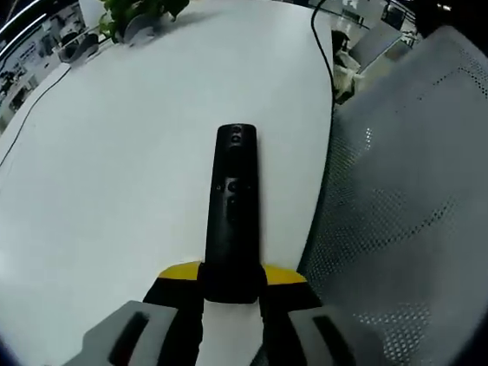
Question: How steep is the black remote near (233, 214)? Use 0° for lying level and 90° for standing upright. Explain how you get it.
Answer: Ends: upper (235, 124); lower (231, 303)
Axis, lower to upper (right, down, forward): x=0.00, y=-0.93, z=0.37
Up: x=0.05, y=-0.43, z=-0.90
Result: 4 degrees

